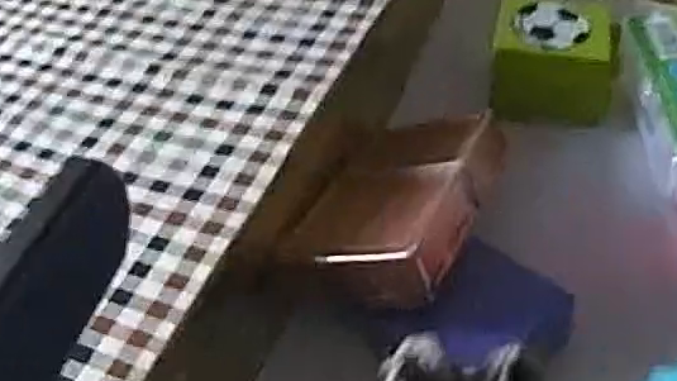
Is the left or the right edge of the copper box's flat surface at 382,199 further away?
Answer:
Left.
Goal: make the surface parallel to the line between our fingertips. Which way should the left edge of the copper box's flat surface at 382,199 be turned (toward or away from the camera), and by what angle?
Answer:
Turn it toward the camera by 16 deg.
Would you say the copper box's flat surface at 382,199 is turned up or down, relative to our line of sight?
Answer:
Up.
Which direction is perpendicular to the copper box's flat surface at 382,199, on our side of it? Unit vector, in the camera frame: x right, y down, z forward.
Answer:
[-0.32, -0.84, -0.45]
